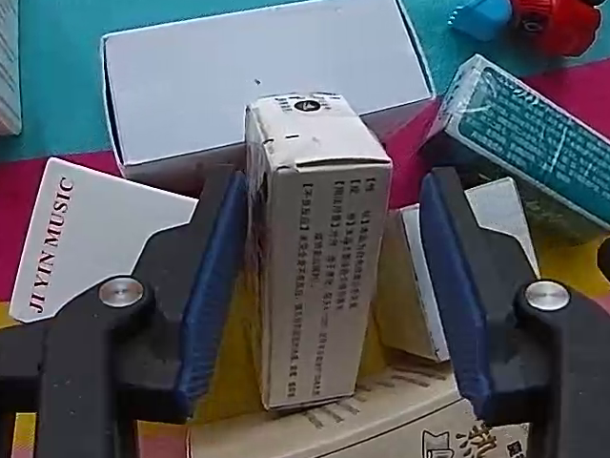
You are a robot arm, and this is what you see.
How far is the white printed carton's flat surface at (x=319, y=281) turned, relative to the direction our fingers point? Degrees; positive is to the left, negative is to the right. -15
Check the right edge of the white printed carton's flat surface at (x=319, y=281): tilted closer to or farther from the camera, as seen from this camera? farther
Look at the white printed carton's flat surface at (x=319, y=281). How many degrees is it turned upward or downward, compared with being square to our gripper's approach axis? 0 deg
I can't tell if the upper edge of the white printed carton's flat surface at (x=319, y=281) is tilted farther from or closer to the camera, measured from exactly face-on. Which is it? closer
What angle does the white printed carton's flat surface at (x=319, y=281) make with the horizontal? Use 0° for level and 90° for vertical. 42 deg
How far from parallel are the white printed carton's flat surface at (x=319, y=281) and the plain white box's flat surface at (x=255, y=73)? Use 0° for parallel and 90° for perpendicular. 42 deg
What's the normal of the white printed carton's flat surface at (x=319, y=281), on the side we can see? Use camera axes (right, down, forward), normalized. [0.22, 0.56, -0.80]
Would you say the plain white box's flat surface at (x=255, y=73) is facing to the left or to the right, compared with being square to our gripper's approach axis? right
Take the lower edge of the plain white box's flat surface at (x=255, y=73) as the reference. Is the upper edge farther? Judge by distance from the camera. yep
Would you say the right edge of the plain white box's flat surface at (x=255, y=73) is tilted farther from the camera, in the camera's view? yep
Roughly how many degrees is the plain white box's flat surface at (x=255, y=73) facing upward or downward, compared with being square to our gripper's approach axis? up by 43 deg
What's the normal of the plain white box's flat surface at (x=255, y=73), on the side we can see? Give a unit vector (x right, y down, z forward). [0.21, -0.14, -0.97]
